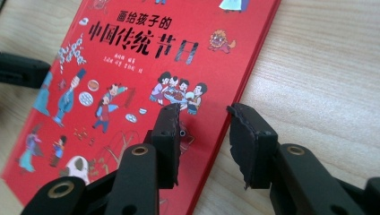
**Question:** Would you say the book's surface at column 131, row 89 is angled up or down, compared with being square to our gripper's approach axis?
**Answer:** Up

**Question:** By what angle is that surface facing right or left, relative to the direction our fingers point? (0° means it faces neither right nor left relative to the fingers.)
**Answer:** 27° left

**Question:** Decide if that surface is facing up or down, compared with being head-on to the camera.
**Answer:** Up

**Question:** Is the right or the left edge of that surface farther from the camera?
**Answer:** The left edge

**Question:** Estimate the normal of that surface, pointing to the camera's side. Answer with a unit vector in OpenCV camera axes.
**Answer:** (-0.39, -0.19, -0.90)

